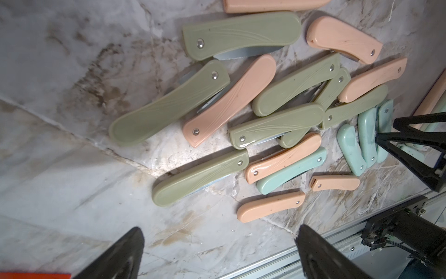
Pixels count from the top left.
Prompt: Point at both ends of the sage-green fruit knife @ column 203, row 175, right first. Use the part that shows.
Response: column 248, row 154 and column 152, row 199

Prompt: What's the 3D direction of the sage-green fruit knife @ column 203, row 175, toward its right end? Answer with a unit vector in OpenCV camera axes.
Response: [0.90, -0.36, 0.22]

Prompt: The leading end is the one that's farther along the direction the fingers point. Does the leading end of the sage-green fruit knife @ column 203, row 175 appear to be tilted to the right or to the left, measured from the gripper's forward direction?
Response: to the right

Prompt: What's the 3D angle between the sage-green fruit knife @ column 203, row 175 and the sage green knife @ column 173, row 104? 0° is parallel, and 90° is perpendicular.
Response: 13 degrees

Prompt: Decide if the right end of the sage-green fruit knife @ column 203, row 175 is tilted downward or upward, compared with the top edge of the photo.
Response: upward

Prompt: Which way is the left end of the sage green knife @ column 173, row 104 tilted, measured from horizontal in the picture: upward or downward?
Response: downward

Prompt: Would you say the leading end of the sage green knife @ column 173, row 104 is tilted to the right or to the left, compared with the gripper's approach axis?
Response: to the right

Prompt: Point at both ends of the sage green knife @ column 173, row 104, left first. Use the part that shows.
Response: column 114, row 142 and column 225, row 69

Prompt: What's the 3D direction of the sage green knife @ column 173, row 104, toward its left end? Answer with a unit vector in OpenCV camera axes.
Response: [-0.82, 0.55, -0.13]

